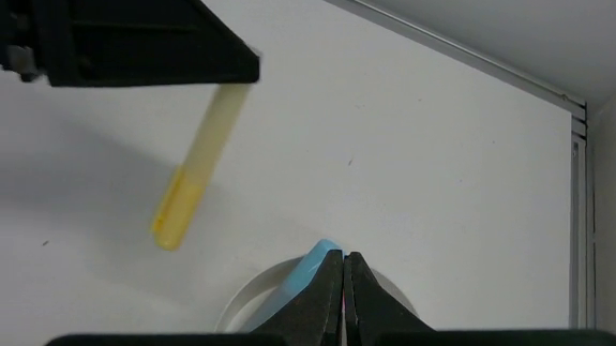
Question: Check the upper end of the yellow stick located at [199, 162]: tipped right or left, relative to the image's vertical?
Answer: right

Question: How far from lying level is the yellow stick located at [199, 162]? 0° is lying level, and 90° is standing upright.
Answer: 37°

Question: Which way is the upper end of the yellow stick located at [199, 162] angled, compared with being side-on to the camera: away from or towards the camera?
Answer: towards the camera

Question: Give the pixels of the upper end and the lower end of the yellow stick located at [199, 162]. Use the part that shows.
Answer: [238, 79] and [160, 247]

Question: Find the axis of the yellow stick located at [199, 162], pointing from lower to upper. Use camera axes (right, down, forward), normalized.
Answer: [0.45, -0.89, -0.12]

